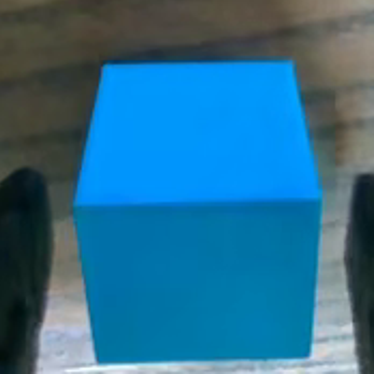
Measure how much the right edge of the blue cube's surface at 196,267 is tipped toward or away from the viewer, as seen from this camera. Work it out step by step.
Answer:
Normal (right, down, forward): (0.00, 0.64, -0.77)
Result: away from the viewer by 1°
